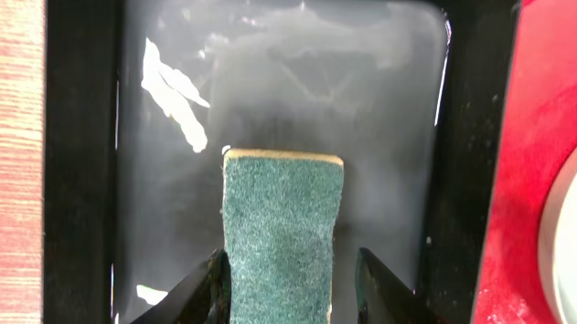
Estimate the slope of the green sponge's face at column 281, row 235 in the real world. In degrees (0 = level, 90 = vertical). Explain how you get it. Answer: Normal (right, down, forward): (0.02, 0.12, -0.99)
Up: (-0.03, 0.09, -1.00)
Result: 3°
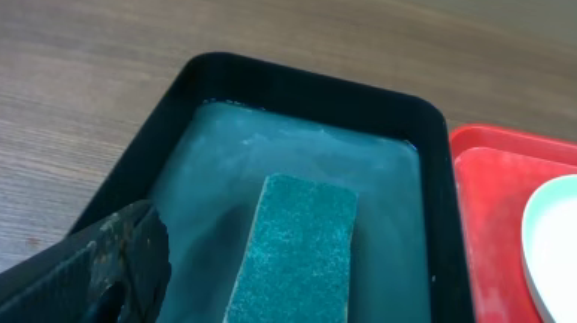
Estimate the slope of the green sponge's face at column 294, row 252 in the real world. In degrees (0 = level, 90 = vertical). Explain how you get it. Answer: Normal (right, down, forward): (0.14, -0.69, -0.71)
Up: (0.14, -0.71, -0.69)
Result: 2°
